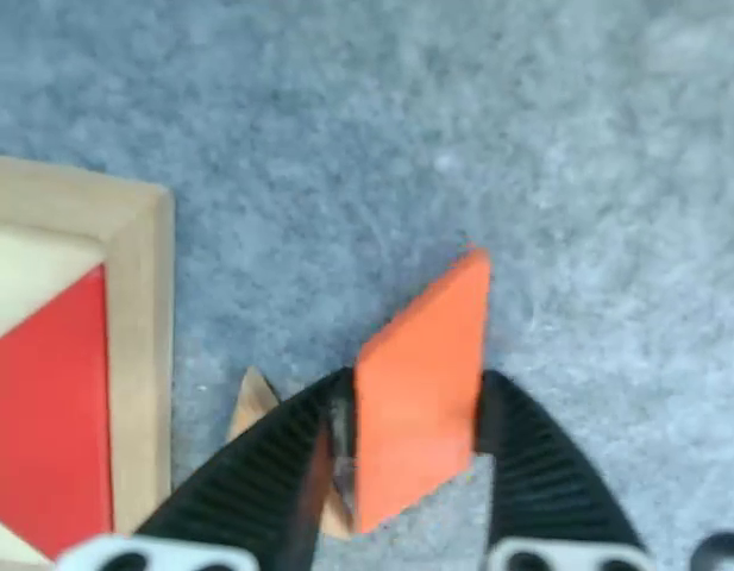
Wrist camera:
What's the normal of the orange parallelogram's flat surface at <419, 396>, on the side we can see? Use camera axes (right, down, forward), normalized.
[0.04, 0.47, -0.88]

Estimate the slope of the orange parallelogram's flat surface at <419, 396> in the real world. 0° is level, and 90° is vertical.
9°

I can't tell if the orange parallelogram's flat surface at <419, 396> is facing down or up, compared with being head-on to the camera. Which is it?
Down

